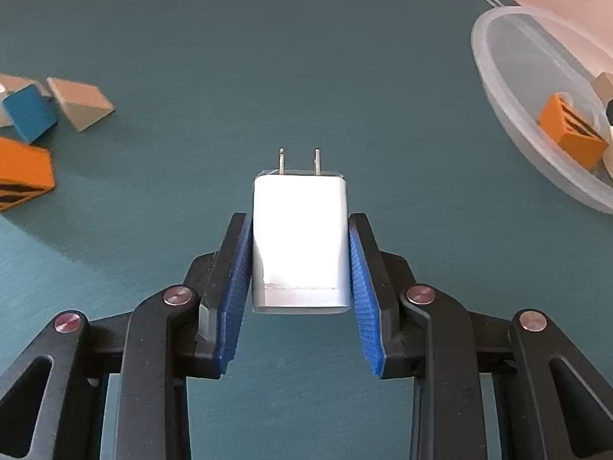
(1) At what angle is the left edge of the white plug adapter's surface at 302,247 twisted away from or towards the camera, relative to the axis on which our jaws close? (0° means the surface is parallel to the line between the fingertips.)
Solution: 4° towards the camera
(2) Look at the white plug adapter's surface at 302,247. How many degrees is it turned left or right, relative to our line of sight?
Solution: 5° right
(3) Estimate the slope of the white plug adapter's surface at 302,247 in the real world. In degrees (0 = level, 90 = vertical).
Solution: 12°
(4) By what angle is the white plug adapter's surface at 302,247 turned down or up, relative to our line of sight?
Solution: 11° up
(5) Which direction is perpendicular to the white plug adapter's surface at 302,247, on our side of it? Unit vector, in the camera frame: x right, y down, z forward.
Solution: [0.10, -0.23, -0.97]
